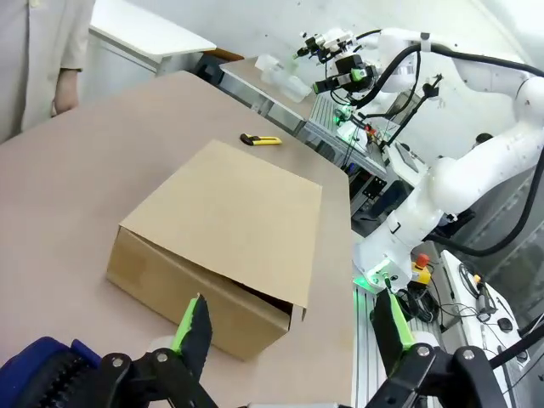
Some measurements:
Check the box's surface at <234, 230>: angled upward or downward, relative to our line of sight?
Upward
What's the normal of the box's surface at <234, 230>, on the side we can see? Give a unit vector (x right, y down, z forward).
[0.37, -0.78, -0.51]
